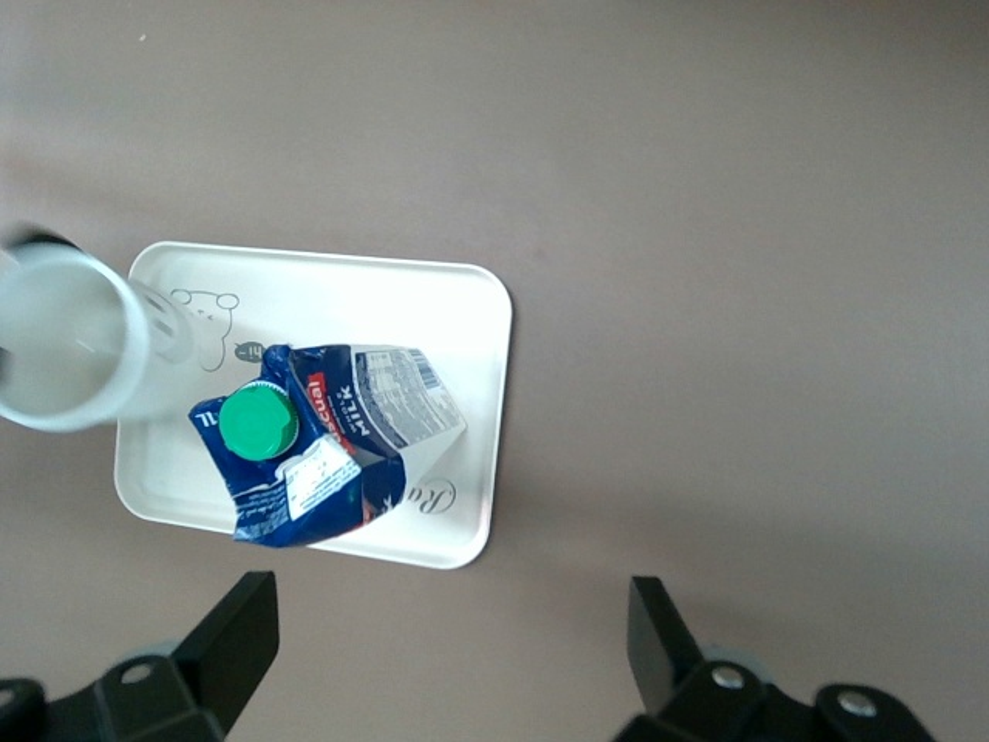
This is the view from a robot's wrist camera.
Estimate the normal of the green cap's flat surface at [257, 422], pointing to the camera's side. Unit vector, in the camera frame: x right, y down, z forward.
x=-0.27, y=0.10, z=-0.96

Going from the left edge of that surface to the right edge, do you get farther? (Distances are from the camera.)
Nope

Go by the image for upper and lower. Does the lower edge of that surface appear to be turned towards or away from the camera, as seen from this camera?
Away

